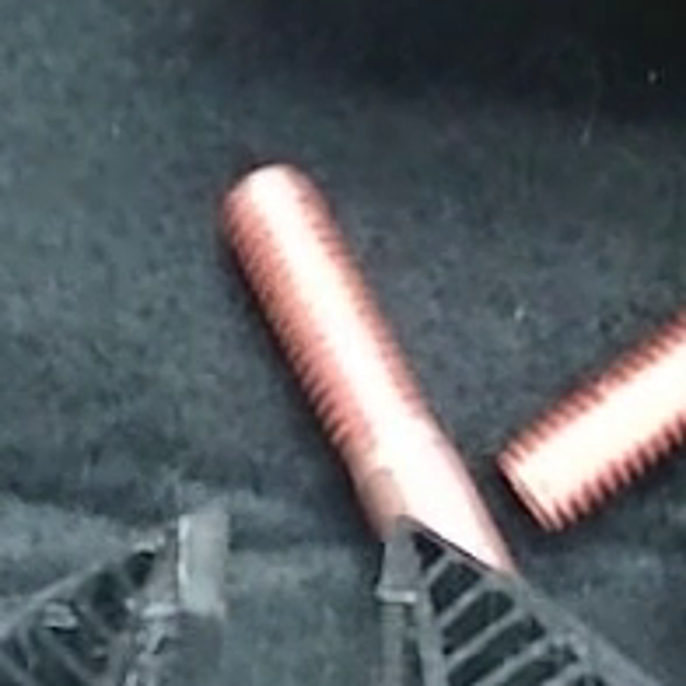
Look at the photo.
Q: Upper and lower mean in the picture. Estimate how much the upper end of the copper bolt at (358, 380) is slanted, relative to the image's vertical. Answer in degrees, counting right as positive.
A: -30
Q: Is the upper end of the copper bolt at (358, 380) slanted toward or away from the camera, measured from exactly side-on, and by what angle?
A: 13° away from the camera.
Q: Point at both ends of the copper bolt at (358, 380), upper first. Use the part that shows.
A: (241, 177) and (476, 585)
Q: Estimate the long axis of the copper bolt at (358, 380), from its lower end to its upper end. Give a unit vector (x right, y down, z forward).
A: [-0.49, -0.84, 0.24]
